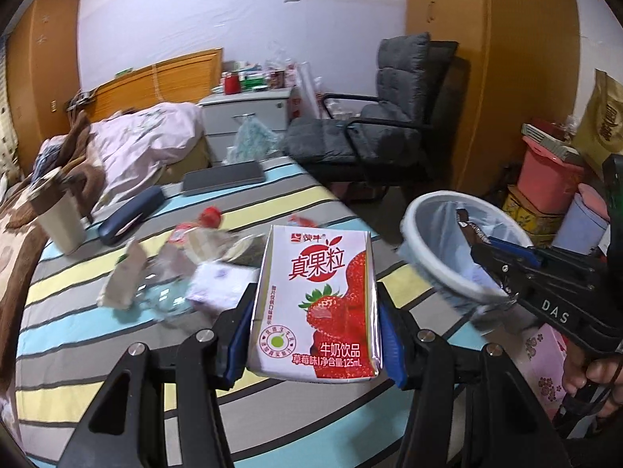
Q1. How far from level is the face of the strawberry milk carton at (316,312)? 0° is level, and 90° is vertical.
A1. 12 deg

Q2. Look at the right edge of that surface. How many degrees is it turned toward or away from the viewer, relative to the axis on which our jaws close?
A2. 1 deg away from the viewer

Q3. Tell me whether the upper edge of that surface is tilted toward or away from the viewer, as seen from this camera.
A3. away from the viewer

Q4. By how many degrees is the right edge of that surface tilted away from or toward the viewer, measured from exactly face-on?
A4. 2 deg away from the viewer

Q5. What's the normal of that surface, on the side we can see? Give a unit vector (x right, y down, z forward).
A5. [0.01, -0.61, -0.79]

